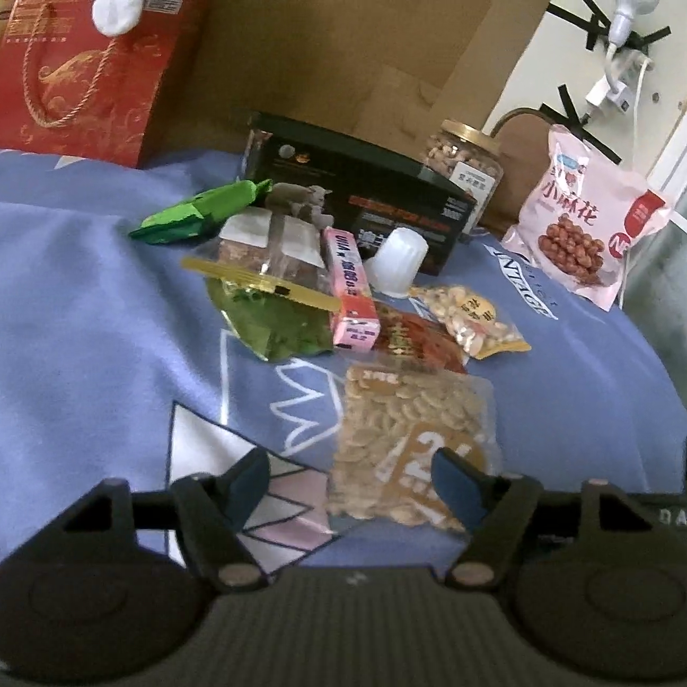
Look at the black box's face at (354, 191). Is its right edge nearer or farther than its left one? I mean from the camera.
Farther

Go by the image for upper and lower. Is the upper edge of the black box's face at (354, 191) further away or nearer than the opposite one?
Nearer

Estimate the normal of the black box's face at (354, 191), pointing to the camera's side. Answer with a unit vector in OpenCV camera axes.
[0.26, 0.62, -0.73]

